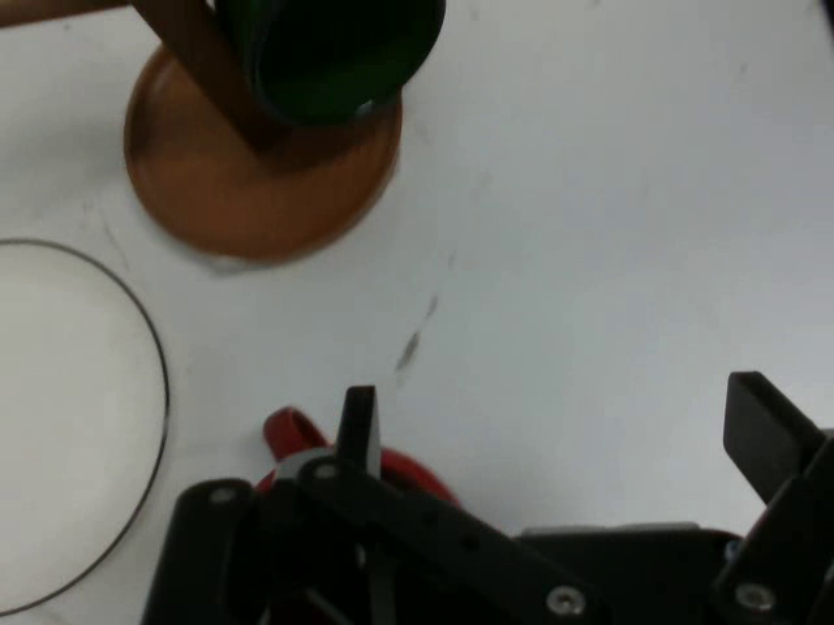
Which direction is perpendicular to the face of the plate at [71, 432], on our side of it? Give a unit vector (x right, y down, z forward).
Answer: [-0.11, -0.23, -0.97]
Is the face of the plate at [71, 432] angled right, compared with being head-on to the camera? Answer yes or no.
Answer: no
